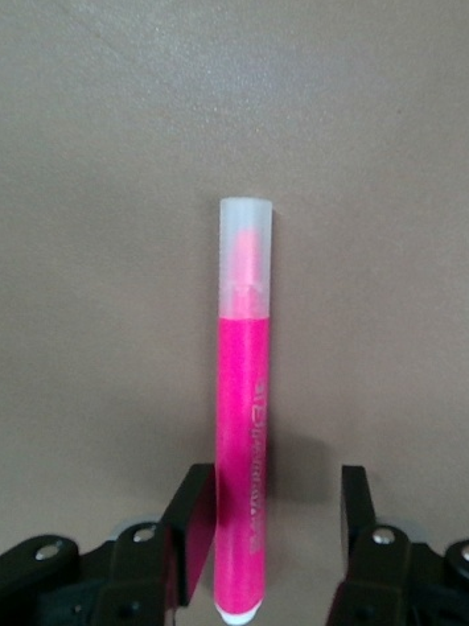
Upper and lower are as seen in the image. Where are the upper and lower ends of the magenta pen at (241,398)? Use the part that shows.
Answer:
(244,198) and (239,624)
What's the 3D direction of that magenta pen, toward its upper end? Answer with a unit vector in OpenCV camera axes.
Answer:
[0.01, -1.00, 0.00]
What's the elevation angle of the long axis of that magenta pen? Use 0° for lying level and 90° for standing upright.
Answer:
5°
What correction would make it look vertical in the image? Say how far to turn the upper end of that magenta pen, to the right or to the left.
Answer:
turn it left by 1°
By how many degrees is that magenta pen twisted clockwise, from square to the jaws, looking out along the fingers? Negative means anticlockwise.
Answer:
1
